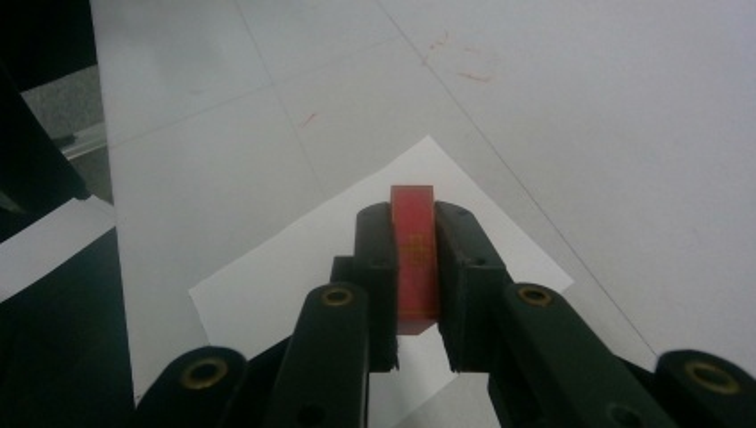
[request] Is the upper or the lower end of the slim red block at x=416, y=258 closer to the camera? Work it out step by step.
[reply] Ends: lower x=419, y=334; upper x=413, y=185
Axis, upper to lower (right, down, forward): (-0.01, 0.89, -0.46)
Result: Lower.
